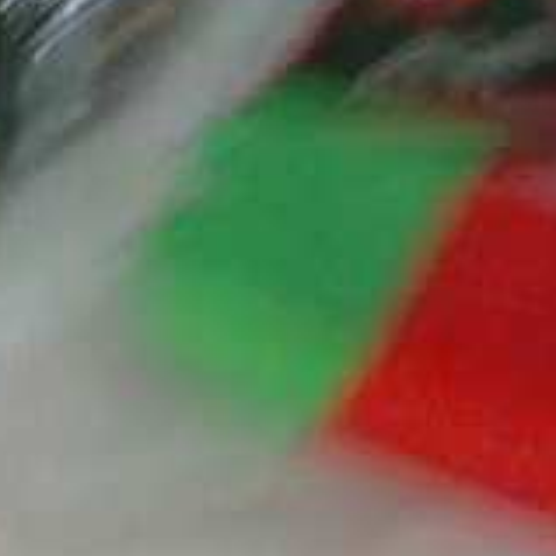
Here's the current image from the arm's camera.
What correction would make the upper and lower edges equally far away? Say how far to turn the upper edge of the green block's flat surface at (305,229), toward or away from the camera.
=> Turn it 28 degrees toward the camera.
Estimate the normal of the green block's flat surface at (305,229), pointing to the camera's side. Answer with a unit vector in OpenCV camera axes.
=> [0.16, -0.43, -0.89]
